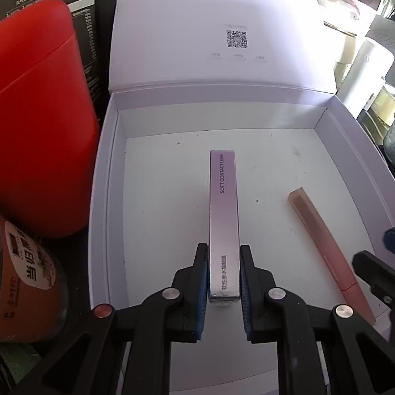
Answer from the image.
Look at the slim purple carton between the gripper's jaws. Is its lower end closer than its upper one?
yes

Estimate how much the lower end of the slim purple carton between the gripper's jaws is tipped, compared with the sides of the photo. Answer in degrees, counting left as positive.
-1

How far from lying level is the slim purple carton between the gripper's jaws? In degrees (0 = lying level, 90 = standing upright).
2°

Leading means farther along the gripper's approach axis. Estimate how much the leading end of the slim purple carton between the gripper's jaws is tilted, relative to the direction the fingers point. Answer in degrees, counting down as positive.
-42

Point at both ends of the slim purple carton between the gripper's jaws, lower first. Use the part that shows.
(225, 303) and (223, 150)

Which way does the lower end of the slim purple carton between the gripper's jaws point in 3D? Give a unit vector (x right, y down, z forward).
(-0.05, 0.85, -0.52)

